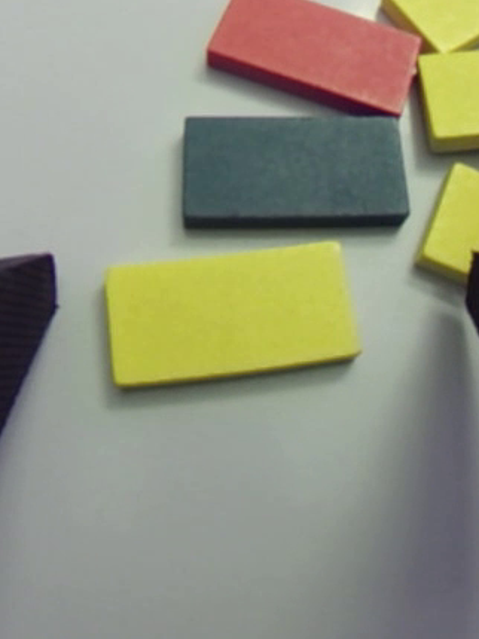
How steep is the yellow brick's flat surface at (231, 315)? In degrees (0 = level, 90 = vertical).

1 degree

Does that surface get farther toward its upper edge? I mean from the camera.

Yes

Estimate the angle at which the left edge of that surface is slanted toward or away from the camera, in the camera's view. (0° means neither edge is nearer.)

Toward the camera by 2 degrees

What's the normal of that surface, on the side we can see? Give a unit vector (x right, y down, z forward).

[0.04, -0.20, -0.98]

